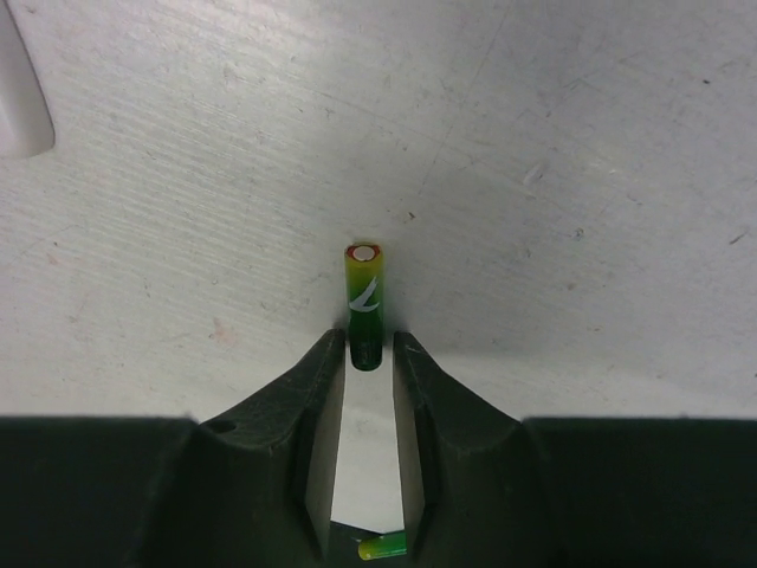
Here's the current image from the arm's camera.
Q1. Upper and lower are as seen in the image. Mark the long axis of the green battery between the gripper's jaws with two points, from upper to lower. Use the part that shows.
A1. (364,243) and (367,371)

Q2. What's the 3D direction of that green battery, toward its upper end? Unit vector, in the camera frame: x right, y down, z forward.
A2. x=0.00, y=-0.77, z=-0.63

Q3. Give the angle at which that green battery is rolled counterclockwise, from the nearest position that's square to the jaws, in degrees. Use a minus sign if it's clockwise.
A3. 1

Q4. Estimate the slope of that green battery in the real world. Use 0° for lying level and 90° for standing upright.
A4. 2°

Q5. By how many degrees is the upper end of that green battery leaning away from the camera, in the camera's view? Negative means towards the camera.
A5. -43

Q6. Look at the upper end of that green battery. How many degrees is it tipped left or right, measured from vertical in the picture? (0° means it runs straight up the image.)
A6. left by 2°

